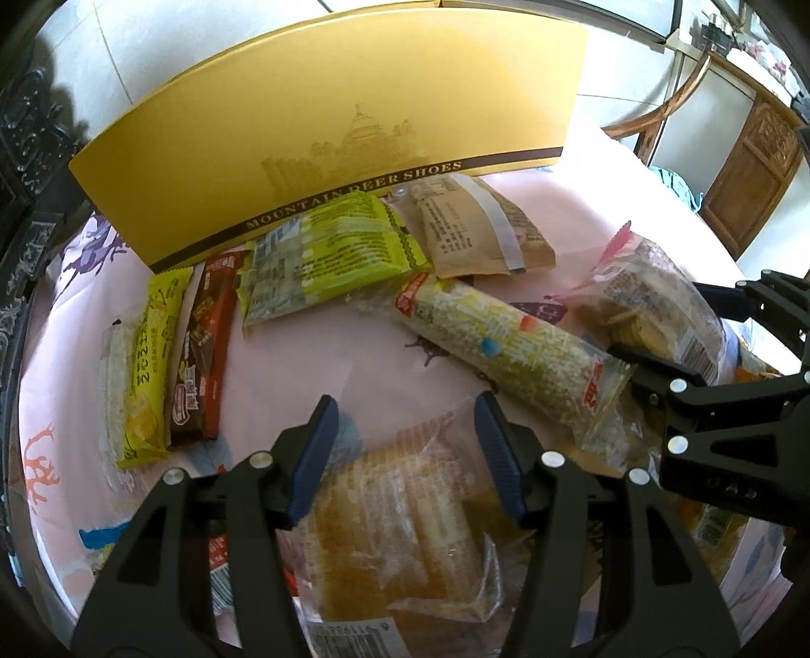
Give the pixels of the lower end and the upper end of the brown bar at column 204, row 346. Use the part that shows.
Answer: column 194, row 450 and column 228, row 244
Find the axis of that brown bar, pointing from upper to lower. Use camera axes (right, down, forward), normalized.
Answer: x=0.12, y=0.88, z=-0.47
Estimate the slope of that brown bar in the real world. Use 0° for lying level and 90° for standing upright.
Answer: 0 deg.
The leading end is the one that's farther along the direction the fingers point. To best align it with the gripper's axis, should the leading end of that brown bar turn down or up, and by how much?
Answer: Turn it down by 45 deg.
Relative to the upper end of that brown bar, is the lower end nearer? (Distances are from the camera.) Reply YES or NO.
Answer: YES
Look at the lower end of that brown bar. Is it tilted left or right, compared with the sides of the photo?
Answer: Left.
